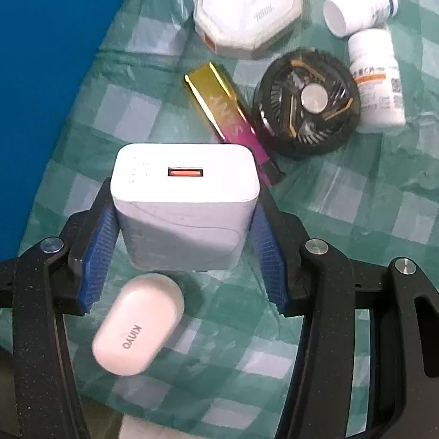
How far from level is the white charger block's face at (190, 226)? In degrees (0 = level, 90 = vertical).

46°

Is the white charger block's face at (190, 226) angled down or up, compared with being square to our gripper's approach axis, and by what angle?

20° down

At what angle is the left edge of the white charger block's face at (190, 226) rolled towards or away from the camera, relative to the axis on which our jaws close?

2° away

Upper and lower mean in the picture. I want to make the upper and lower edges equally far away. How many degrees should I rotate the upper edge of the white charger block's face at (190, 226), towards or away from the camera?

turn it 56° away from the camera

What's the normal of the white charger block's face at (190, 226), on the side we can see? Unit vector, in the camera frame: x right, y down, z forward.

x=0.05, y=0.82, z=-0.57

